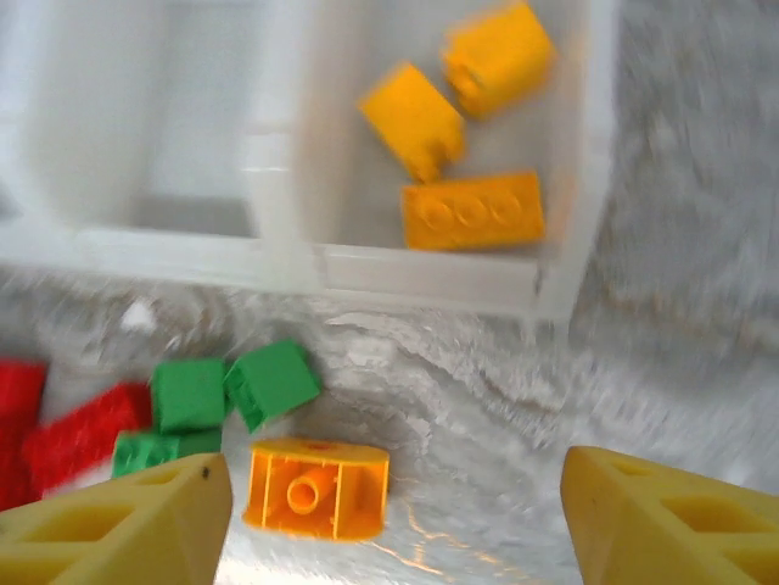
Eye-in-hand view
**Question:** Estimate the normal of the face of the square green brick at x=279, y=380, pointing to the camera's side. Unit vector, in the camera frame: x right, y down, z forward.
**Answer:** (0.48, -0.48, -0.73)

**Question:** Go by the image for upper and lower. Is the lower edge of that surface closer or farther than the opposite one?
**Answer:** closer

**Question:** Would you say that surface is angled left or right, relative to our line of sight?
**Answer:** right

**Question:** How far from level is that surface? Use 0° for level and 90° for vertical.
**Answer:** 46 degrees

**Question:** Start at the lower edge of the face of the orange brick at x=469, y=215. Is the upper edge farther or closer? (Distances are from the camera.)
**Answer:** farther

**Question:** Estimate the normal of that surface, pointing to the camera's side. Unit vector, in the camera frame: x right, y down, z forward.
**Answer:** (-0.18, -0.12, -0.98)

